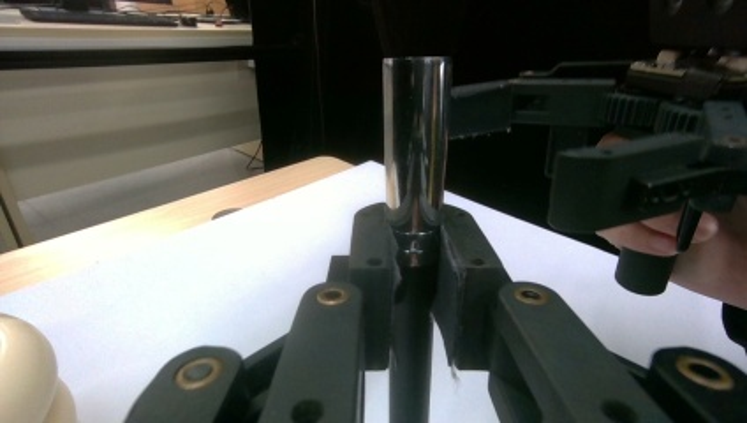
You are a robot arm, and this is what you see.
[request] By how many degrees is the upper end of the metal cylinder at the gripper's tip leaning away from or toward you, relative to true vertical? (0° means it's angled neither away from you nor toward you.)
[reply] 11 deg away
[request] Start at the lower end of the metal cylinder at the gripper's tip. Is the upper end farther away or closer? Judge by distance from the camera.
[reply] closer
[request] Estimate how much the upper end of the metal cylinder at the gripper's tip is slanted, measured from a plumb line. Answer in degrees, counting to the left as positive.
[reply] 8
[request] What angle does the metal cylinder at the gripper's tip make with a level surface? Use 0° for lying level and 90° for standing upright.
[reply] 76 deg
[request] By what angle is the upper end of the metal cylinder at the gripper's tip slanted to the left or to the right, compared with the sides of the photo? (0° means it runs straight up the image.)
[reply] 1 deg right
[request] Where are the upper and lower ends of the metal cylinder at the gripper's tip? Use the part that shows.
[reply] (420, 57) and (415, 265)
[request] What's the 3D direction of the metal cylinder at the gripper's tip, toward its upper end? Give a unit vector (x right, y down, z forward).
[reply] x=-0.01, y=-0.95, z=-0.31
